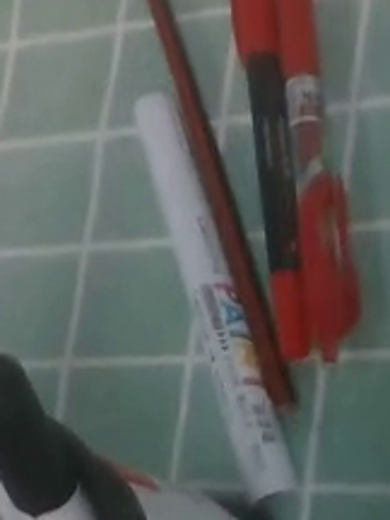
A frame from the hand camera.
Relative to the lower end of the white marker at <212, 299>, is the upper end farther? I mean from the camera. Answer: yep
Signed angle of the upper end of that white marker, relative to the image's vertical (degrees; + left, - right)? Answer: 18
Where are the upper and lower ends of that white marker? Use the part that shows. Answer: <147, 95> and <274, 495>
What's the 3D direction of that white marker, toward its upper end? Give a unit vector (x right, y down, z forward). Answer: (-0.24, -0.79, 0.56)
